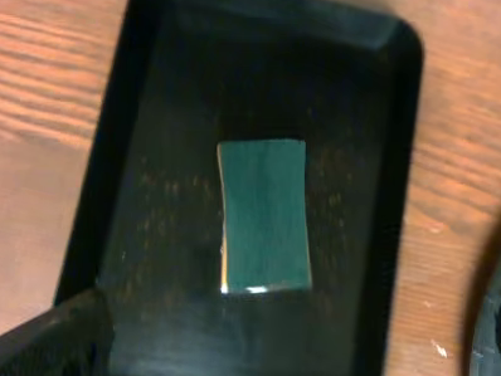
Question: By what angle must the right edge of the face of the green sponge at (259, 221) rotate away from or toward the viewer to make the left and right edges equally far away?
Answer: turn it 2° toward the viewer

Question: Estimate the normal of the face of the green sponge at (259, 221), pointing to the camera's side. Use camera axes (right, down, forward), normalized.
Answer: (0.01, -0.08, -1.00)

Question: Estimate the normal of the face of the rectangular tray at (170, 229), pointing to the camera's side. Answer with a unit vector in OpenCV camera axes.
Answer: (0.02, -0.09, -1.00)

